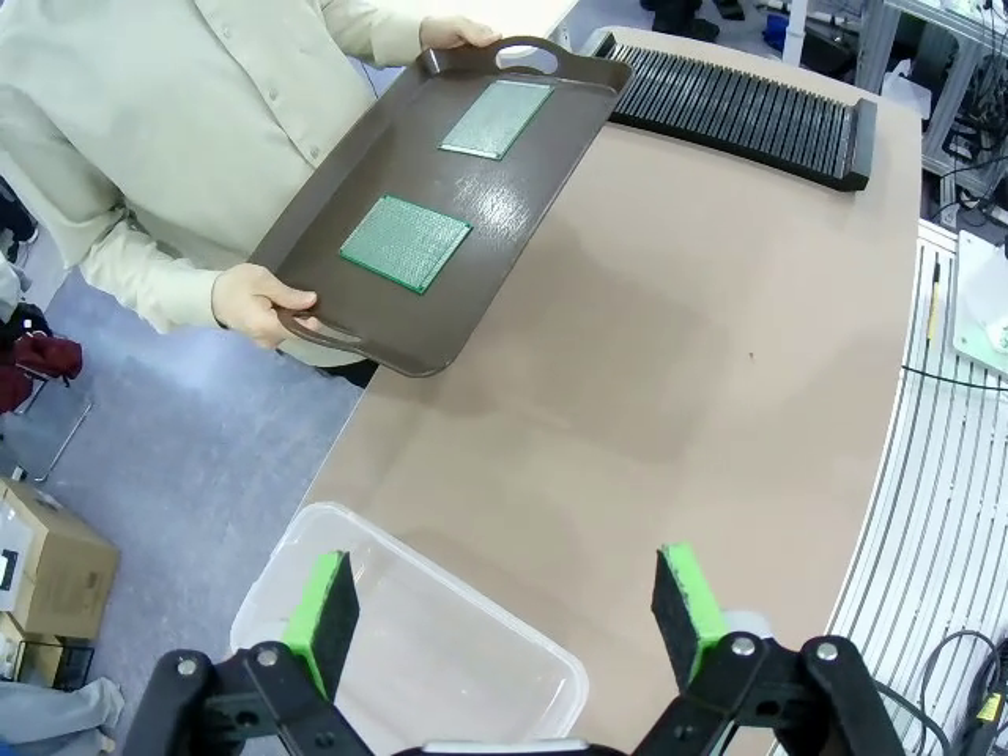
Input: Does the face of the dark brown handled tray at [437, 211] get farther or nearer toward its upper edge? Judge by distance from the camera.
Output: farther
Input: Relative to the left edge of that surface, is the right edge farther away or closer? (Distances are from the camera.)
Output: closer
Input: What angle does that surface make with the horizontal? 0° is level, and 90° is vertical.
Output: 7°
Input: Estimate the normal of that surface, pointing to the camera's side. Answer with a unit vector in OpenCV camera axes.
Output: (-0.31, -0.41, -0.86)
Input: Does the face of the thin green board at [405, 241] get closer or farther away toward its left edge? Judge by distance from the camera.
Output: farther away
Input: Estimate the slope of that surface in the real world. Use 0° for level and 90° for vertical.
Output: 7°
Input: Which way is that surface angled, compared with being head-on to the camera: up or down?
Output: up
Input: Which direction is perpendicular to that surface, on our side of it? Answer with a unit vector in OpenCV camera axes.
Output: (-0.30, -0.41, -0.86)
